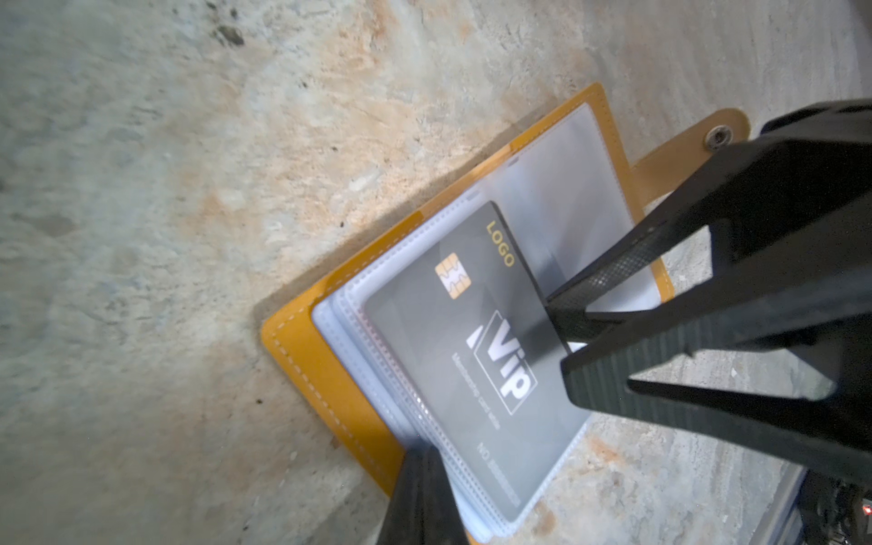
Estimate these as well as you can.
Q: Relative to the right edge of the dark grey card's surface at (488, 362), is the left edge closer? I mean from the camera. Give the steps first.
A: Normal (right, down, forward): [0.47, -0.08, -0.88]
Result: Yes.
